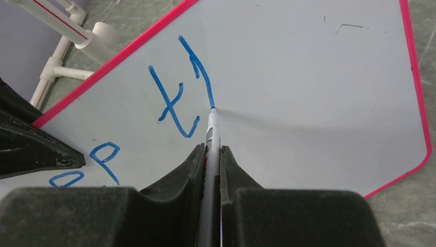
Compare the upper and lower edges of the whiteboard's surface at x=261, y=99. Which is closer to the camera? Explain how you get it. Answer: Normal (right, down, forward): x=0.13, y=0.49, z=-0.86
Result: Upper.
